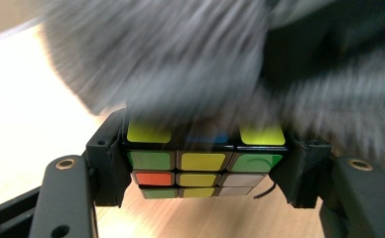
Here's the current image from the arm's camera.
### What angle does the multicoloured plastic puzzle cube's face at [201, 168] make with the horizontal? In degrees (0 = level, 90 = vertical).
90°

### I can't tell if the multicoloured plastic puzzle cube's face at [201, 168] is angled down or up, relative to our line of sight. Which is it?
down

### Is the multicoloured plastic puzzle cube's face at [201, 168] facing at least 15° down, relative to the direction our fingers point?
yes

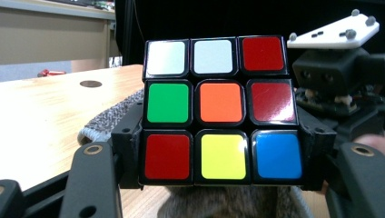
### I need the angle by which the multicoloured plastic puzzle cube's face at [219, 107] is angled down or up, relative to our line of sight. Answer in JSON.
{"direction": "up", "degrees": 14}

